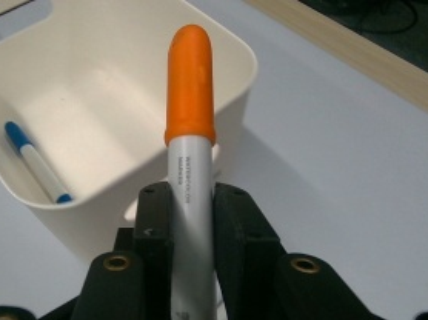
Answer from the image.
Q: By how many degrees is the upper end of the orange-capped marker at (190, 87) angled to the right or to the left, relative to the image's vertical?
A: 0°
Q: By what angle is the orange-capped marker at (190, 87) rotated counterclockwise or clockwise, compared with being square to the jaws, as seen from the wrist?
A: CW by 2°
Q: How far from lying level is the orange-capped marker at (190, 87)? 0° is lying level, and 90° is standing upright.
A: 12°
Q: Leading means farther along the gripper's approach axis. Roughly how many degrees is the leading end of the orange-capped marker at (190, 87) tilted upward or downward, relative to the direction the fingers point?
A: up by 54°
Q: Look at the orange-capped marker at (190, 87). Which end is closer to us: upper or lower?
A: lower
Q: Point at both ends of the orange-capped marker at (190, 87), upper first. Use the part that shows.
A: (191, 25) and (190, 143)
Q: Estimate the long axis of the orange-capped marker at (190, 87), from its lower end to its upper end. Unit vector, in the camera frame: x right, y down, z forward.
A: [-0.02, -0.93, 0.38]
